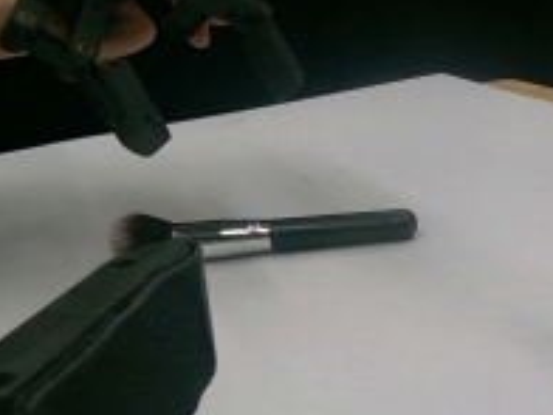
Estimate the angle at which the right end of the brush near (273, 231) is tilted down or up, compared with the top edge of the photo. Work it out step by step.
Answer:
Ends: right (416, 231); left (111, 232)
Result: 0°
